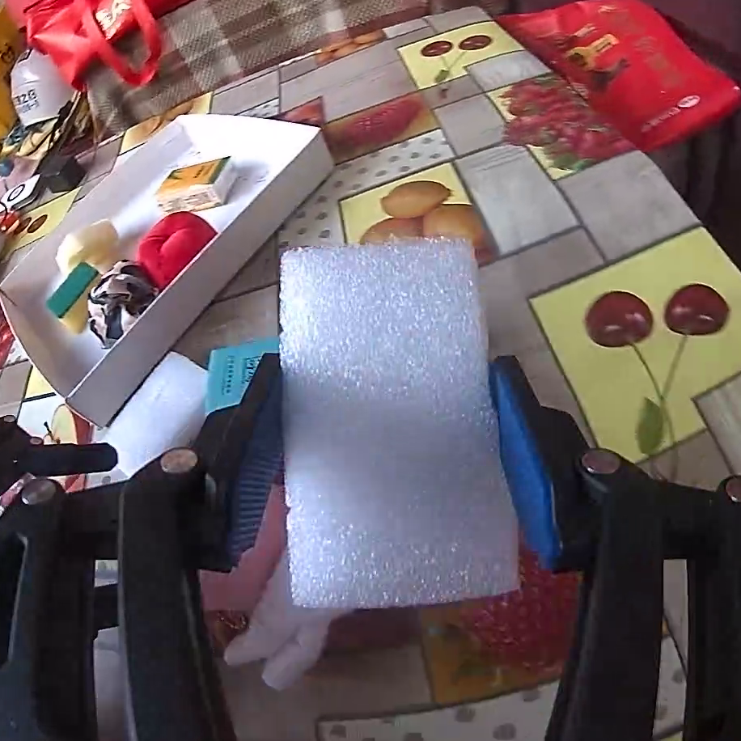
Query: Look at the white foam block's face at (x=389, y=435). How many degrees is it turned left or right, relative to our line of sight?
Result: left by 3 degrees
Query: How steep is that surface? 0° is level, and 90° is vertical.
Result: 21 degrees
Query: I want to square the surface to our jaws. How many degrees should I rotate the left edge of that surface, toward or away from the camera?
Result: turn it toward the camera by 4 degrees
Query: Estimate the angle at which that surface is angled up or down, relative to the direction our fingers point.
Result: up by 44 degrees
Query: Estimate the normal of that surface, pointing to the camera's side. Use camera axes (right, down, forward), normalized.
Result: [-0.09, -0.24, -0.97]
